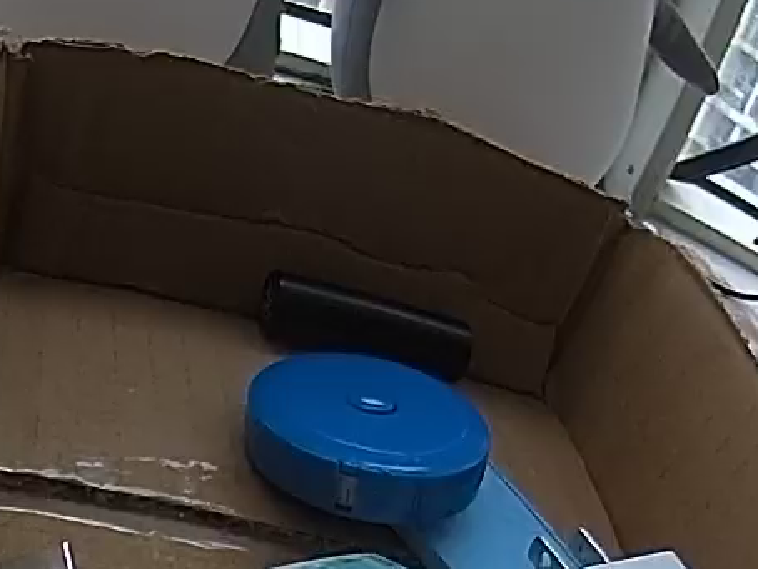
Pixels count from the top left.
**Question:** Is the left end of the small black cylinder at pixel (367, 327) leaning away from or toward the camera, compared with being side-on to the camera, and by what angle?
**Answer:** 20° toward the camera

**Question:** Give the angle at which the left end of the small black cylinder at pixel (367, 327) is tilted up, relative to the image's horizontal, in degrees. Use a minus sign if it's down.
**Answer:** 12

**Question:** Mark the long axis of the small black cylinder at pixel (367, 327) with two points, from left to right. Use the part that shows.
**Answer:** (260, 307) and (473, 350)

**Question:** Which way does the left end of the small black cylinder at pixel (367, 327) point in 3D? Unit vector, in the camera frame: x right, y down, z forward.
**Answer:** x=-0.92, y=-0.16, z=-0.35

